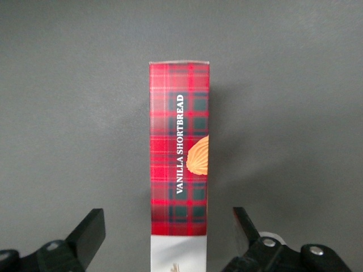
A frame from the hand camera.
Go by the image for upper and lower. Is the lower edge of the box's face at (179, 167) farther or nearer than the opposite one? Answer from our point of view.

farther

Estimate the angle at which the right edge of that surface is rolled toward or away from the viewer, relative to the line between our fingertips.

1 degree toward

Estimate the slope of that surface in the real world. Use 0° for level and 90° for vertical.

1 degree

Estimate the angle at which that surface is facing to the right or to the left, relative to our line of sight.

2 degrees left

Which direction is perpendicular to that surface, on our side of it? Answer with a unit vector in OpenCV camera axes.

[-0.02, 0.10, -0.99]

